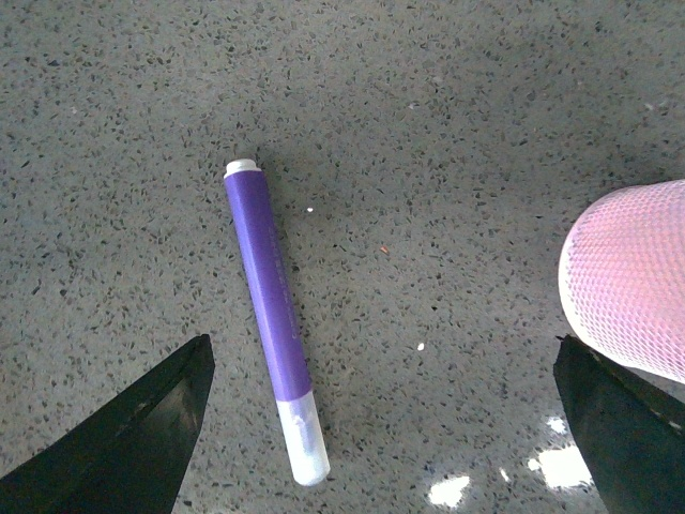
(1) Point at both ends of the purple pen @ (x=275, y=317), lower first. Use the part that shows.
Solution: (x=313, y=484) and (x=241, y=159)
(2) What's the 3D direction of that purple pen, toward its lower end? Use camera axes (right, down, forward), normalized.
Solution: (0.21, 0.98, 0.01)
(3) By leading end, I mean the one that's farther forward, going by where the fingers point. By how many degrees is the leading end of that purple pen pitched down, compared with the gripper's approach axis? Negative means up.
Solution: -61
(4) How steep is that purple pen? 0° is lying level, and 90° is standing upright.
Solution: 1 deg
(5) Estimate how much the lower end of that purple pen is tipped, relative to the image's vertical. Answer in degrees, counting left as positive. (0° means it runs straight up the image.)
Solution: -13
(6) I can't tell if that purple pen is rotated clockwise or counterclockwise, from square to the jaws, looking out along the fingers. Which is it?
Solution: counterclockwise
